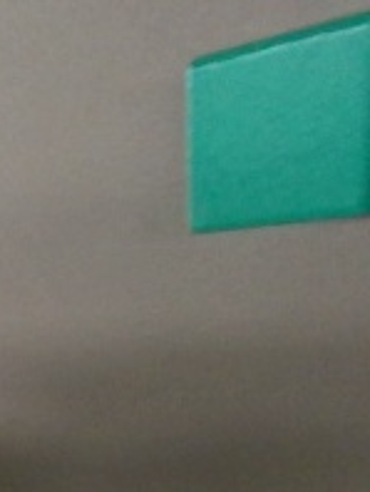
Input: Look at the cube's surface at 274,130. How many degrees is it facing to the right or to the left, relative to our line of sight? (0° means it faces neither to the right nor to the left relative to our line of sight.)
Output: 28 degrees left.
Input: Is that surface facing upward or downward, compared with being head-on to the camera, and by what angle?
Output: 5 degrees down.
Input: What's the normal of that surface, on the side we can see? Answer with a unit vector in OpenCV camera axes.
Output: x=-0.52, y=0.14, z=-0.84
